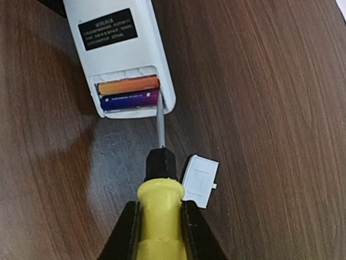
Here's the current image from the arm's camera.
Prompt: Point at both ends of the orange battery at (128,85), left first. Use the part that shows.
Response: (98,90) and (159,81)

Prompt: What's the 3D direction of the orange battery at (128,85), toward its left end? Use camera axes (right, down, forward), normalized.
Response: (-0.93, 0.07, 0.35)

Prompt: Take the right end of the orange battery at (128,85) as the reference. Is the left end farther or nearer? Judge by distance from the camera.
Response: Farther

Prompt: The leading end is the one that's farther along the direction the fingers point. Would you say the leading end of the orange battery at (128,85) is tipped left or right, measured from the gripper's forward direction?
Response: Left

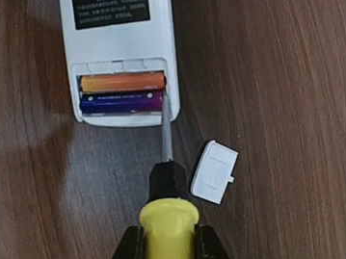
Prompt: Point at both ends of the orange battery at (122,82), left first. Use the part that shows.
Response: (80,85) and (165,79)

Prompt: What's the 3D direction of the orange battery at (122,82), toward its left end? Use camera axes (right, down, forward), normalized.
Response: (-0.99, 0.05, 0.16)

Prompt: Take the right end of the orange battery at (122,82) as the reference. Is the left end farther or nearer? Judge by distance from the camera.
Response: Farther

